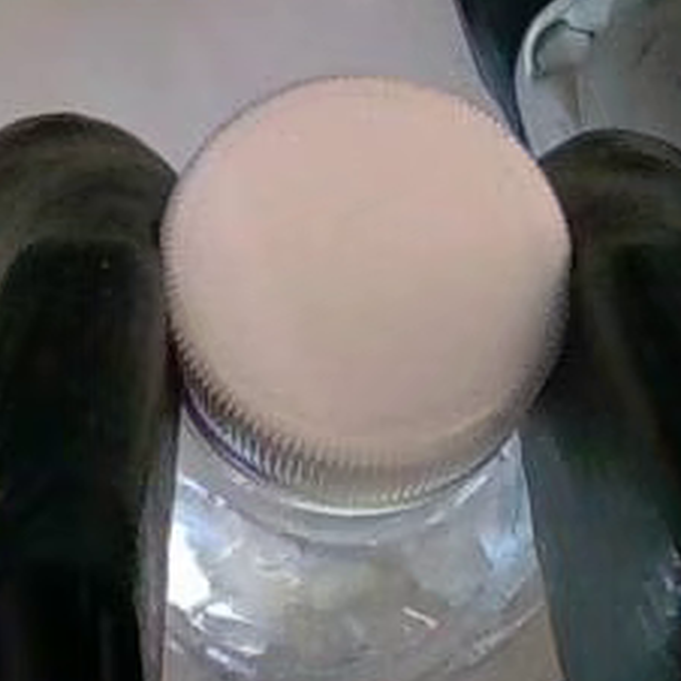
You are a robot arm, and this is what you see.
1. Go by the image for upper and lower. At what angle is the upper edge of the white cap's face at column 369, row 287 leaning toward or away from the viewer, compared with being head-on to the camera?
away from the viewer by 17 degrees
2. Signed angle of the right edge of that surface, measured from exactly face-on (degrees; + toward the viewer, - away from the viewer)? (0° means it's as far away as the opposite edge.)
1
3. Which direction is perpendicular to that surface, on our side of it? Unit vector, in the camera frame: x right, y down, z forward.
[-0.05, -0.26, -0.97]
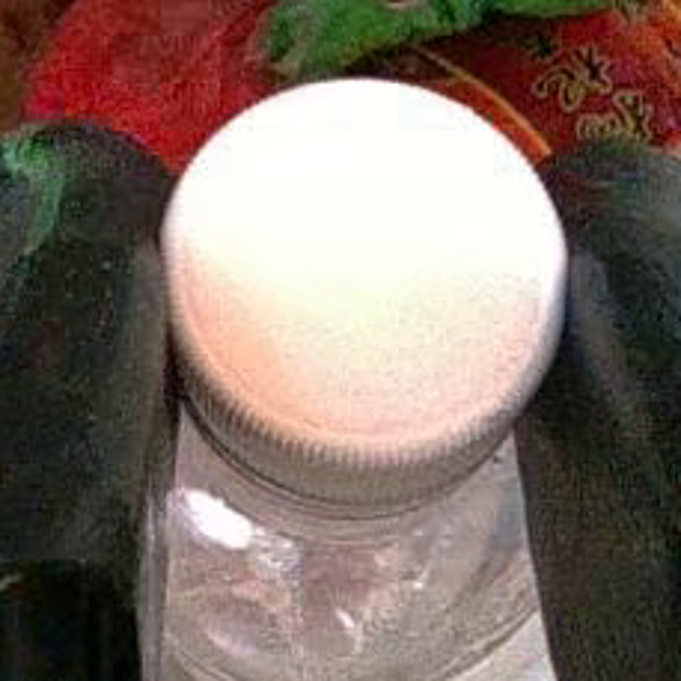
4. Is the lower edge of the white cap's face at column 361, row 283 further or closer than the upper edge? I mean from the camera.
closer
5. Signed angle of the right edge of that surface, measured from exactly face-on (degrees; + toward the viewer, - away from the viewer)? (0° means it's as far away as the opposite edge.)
-2
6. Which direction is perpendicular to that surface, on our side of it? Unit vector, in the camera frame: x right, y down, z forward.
[0.01, -0.36, -0.93]
